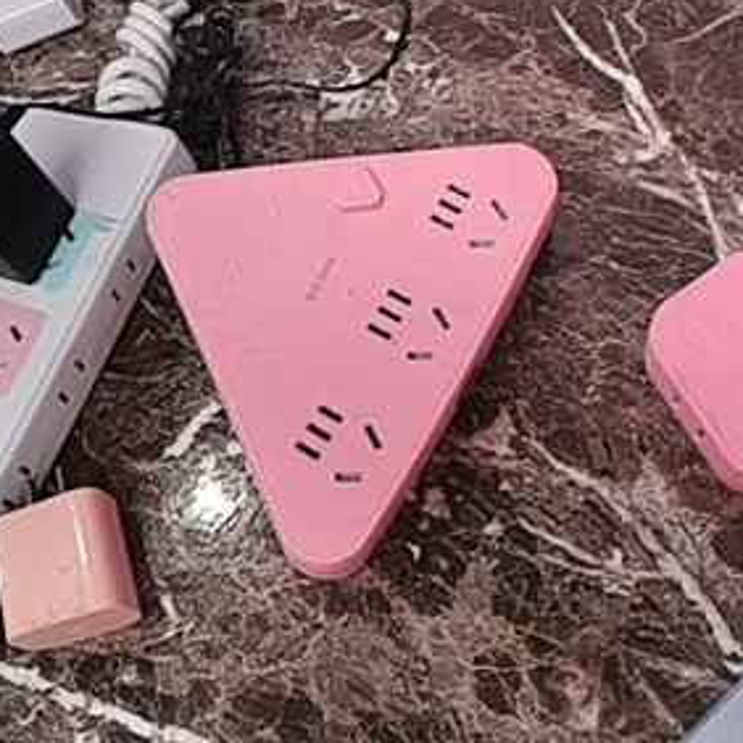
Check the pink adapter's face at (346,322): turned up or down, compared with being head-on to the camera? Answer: up
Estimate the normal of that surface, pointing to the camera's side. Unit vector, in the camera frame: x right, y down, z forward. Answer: (0.02, -0.32, -0.95)
